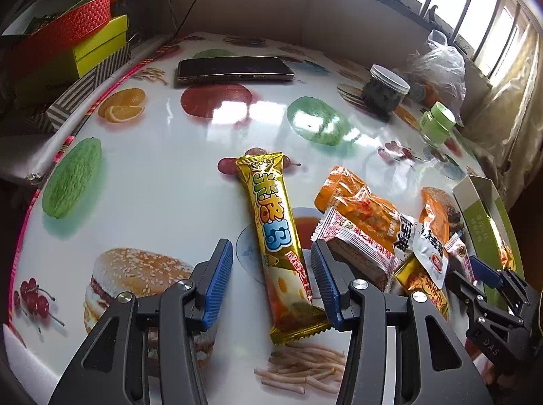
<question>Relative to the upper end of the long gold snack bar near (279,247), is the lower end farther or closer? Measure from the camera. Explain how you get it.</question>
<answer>Ends: lower (300,339); upper (258,153)
Axis, upper to lower (right, down, forward): x=0.20, y=0.85, z=-0.49
Result: closer</answer>
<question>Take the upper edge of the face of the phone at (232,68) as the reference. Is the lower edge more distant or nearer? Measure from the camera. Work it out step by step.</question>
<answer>Normal (right, down, forward): x=0.18, y=-0.48, z=-0.86
Result: nearer</answer>
